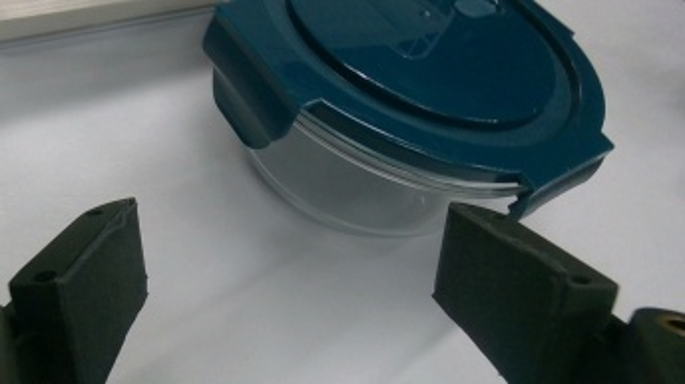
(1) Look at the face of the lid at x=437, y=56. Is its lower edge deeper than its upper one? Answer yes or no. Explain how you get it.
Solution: Normal (right, down, forward): x=0.38, y=-0.55, z=-0.75
Result: no
